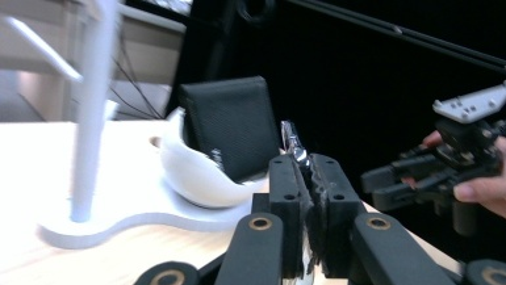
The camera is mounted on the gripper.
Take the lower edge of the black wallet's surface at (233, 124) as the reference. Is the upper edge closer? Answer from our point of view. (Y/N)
N
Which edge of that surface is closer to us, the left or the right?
Left
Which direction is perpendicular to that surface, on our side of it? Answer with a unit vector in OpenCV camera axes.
x=0.48, y=-0.09, z=-0.87
